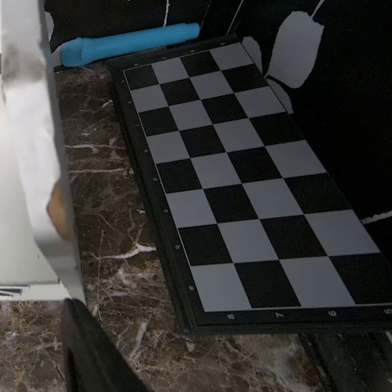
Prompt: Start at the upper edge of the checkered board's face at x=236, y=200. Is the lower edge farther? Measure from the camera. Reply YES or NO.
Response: NO

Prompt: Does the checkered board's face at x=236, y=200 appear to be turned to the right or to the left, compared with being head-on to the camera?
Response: right

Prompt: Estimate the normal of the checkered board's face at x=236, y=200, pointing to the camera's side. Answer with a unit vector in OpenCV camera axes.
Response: x=0.25, y=-0.36, z=-0.90

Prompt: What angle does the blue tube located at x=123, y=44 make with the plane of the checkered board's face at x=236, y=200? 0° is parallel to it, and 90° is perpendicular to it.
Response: 8 degrees

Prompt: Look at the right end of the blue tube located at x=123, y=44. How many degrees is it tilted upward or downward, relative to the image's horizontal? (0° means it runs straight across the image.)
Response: 11 degrees up

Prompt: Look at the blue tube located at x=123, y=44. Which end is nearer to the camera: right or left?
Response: left

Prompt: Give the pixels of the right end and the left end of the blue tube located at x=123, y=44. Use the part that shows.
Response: x=199, y=28 and x=60, y=56

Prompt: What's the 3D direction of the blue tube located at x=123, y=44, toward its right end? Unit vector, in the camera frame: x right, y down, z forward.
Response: x=0.87, y=-0.18, z=0.46

